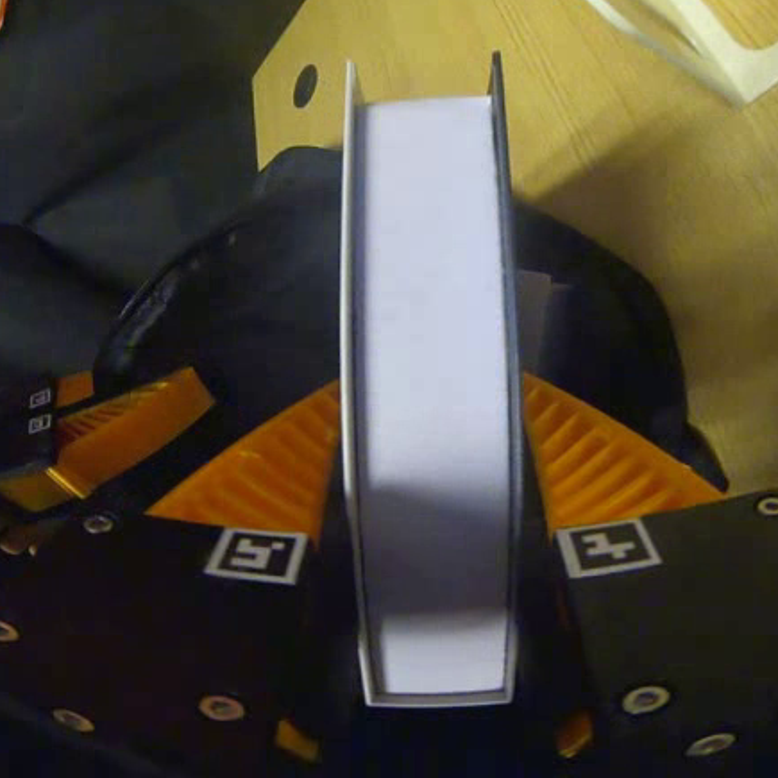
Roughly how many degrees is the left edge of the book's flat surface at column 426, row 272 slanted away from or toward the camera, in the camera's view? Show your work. Normal (right, down, forward): x=-0.13, y=0.11, z=-0.99
Result: 4 deg away
